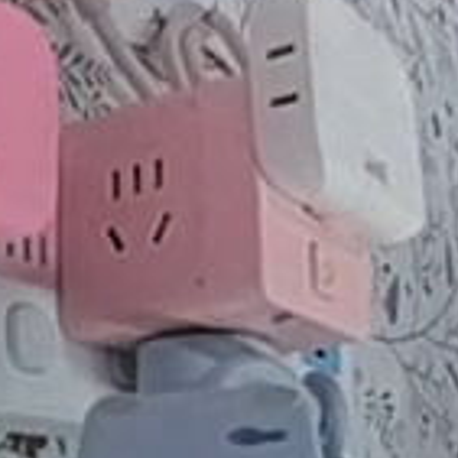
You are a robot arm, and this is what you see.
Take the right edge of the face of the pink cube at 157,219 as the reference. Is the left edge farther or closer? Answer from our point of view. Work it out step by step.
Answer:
Normal (right, down, forward): [-0.46, -0.23, -0.86]
Result: Farther.
